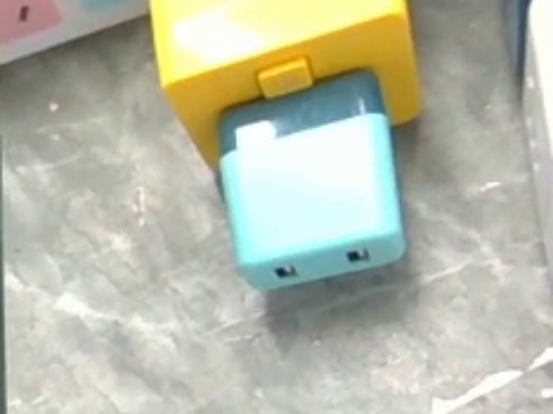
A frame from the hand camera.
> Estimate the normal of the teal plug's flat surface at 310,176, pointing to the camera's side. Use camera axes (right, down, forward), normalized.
x=-0.17, y=-0.28, z=-0.94
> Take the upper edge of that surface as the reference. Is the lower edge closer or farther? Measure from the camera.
closer
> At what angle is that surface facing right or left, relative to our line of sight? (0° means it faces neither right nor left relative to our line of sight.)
left by 9 degrees
